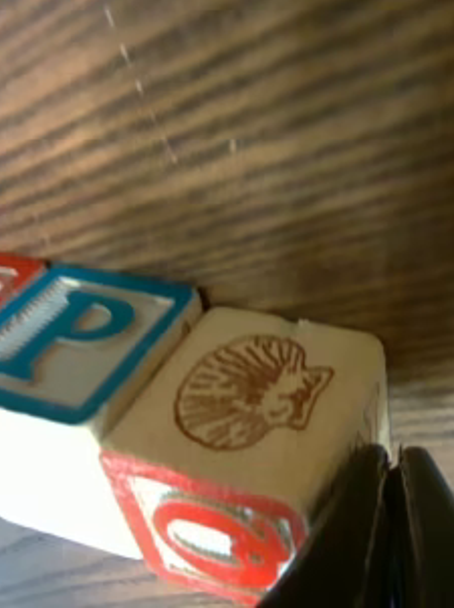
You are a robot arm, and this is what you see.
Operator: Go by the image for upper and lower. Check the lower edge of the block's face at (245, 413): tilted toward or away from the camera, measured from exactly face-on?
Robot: Toward
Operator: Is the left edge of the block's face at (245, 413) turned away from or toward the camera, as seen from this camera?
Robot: Away
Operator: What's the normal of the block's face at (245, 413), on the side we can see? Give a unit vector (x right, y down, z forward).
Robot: (-0.17, -0.76, -0.63)
